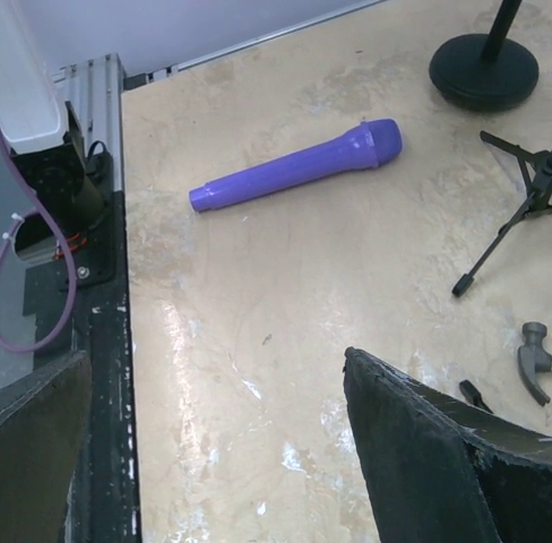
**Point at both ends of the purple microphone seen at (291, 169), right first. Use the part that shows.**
(400, 134) and (190, 202)

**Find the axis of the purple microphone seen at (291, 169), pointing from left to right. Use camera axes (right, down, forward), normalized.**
[0.95, -0.26, -0.14]

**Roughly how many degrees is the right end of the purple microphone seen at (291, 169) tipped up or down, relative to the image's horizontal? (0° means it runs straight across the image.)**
18 degrees up.

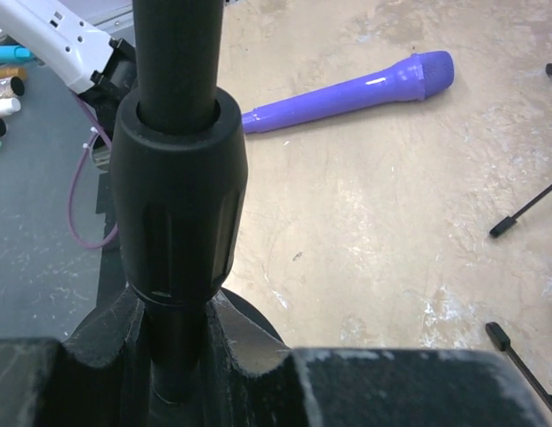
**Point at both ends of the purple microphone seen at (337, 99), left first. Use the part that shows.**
(242, 125) and (454, 69)

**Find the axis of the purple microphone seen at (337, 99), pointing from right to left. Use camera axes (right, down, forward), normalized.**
[-0.96, 0.15, 0.23]

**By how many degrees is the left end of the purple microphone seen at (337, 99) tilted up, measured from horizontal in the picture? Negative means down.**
-15

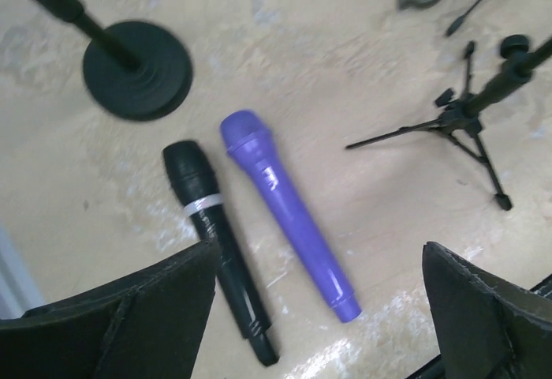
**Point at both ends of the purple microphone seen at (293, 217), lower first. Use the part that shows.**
(353, 319) and (232, 113)

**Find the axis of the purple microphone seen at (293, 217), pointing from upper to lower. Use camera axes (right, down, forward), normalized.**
[0.50, 0.86, -0.07]

